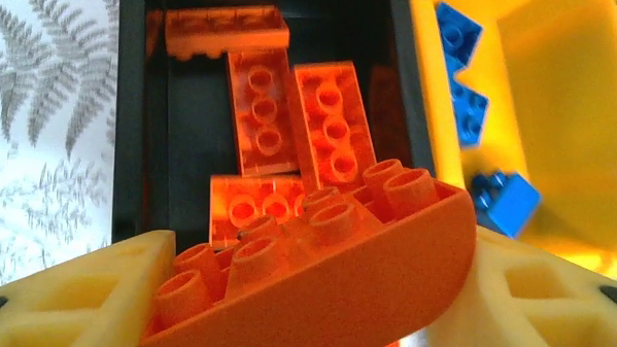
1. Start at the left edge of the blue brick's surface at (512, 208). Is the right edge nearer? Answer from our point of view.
no
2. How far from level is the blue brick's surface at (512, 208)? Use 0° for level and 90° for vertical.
1°
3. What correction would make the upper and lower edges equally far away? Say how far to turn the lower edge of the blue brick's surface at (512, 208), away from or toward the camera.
turn it away from the camera by 2°
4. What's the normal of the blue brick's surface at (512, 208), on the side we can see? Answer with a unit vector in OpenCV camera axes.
(0.22, -0.07, -0.97)
